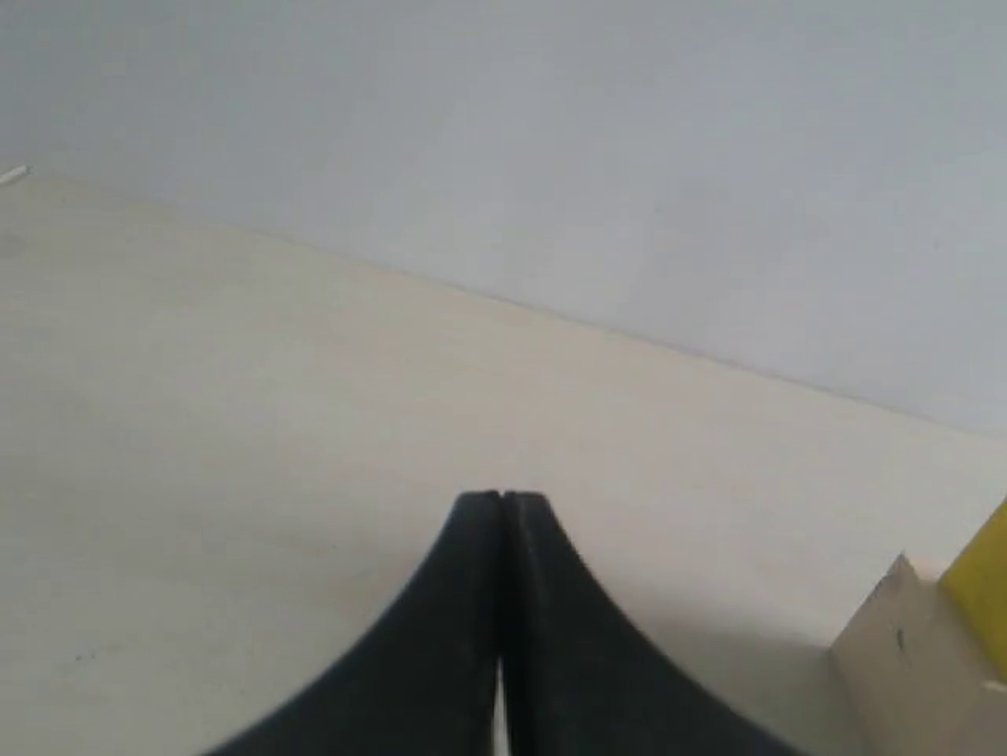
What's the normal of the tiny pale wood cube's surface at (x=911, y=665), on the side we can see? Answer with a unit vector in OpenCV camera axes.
(-0.96, -0.26, -0.13)
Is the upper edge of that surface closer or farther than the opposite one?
Farther
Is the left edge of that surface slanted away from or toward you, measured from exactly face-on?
Away from me
